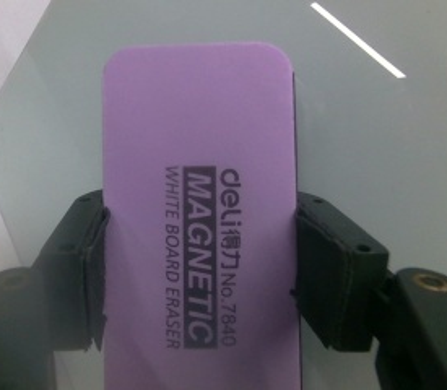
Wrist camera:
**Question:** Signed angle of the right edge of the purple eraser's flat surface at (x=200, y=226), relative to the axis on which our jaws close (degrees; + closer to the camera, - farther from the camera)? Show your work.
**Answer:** Normal (right, down, forward): x=0.06, y=-0.03, z=-1.00
Line between the fingertips: x=0.99, y=0.01, z=0.17
Result: 6

